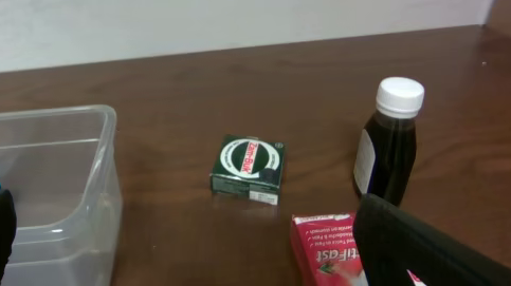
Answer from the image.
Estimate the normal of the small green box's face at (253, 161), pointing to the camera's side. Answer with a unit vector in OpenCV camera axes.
x=0.03, y=-0.76, z=-0.65
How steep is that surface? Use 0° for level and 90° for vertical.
2 degrees.
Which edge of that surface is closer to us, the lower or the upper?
The lower edge.
